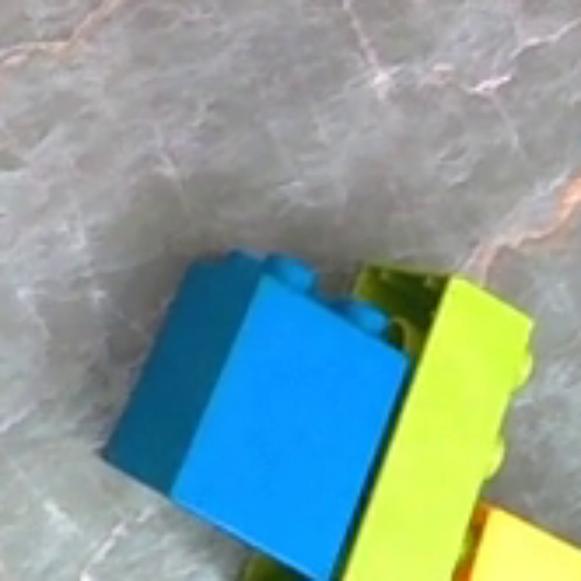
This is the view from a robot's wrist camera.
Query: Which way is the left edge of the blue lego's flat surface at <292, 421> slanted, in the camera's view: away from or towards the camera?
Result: Towards
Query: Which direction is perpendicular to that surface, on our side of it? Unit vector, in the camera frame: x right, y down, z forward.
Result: x=0.45, y=0.07, z=-0.89
